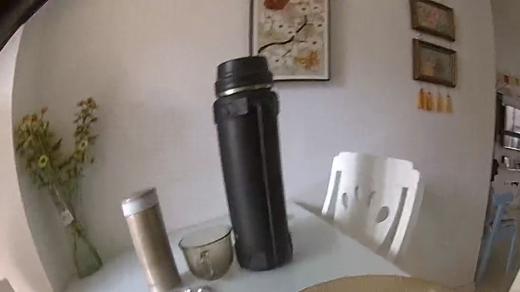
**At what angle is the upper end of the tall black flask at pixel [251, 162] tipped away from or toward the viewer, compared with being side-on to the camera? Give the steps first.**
Ends: upper [241, 56]; lower [268, 270]
Axis, lower to upper (right, down, forward): [-0.14, -0.99, 0.00]
Result: 3° toward the viewer

